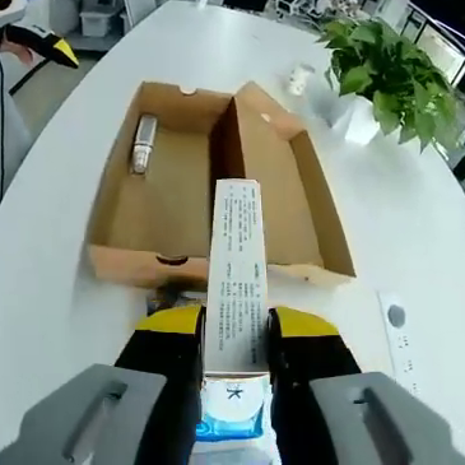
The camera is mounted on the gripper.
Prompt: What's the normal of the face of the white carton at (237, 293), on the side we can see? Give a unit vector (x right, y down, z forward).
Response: [0.08, -0.60, -0.80]

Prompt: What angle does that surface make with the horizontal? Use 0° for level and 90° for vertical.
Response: 12 degrees

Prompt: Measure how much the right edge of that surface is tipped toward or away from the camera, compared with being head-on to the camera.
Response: away from the camera by 6 degrees

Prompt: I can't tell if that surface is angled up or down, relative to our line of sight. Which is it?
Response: up

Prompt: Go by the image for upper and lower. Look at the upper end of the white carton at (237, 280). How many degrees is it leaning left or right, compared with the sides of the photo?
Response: right by 2 degrees

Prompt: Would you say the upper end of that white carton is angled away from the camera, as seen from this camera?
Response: yes

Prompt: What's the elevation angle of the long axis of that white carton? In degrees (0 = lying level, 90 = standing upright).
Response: 4 degrees

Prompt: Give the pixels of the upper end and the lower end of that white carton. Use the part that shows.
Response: (241, 180) and (233, 378)

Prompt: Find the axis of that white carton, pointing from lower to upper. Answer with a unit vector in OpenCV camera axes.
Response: [0.05, -0.80, 0.60]

